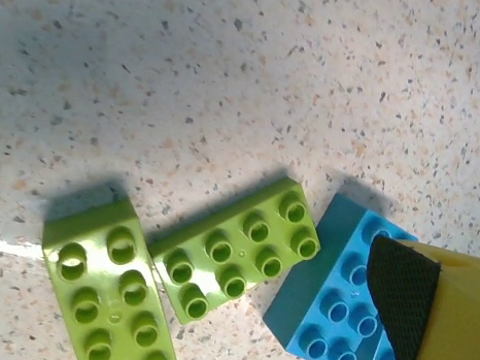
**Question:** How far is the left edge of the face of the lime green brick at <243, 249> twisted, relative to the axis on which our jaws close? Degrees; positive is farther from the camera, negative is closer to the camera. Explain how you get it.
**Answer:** Normal (right, down, forward): [0.40, 0.25, -0.88]
Line between the fingertips: [0.99, -0.01, 0.14]
Result: -15

